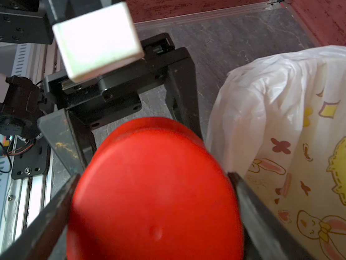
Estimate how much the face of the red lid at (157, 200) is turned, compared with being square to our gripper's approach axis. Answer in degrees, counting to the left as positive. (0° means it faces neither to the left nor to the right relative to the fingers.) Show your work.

Normal (right, down, forward): [0.12, 0.09, -0.99]
Fingers: [-0.08, -0.66, 0.74]
Result: -1

